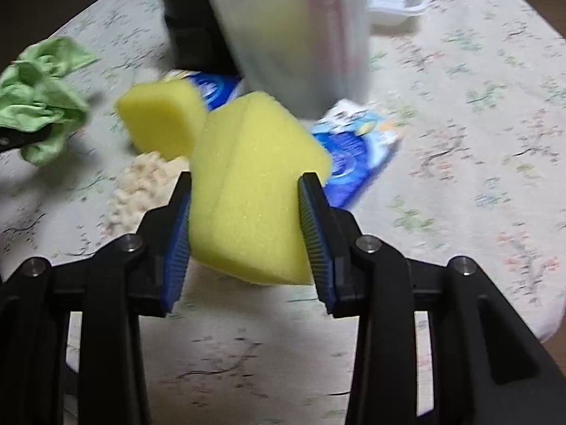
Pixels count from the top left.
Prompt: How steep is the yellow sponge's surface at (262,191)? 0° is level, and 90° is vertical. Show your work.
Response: Normal (right, down, forward): x=0.63, y=-0.29, z=-0.72
Up: x=-0.09, y=-0.42, z=-0.90
Result: 45 deg.

